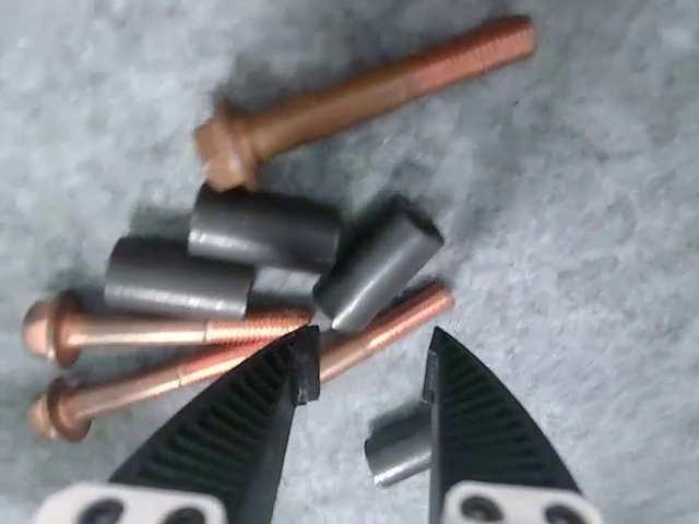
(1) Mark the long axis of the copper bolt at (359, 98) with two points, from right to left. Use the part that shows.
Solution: (533, 29) and (198, 161)
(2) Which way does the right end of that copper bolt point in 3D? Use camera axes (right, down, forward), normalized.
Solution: x=0.93, y=-0.36, z=-0.03
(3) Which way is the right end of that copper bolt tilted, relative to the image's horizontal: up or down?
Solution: up
